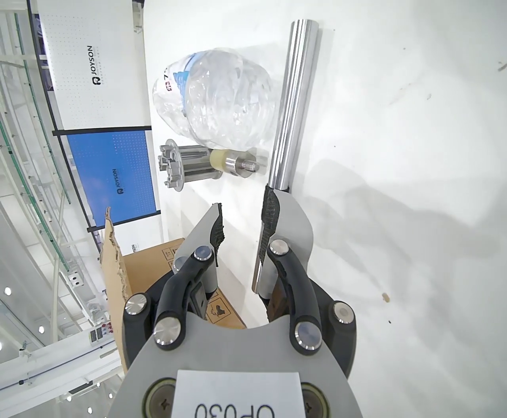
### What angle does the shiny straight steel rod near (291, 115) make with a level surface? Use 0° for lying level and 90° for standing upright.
2°

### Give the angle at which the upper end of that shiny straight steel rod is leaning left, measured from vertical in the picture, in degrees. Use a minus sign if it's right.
-9

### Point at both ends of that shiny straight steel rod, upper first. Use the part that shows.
(305, 19) and (278, 189)

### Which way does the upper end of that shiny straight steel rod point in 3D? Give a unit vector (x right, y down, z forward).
(0.11, -0.88, -0.46)

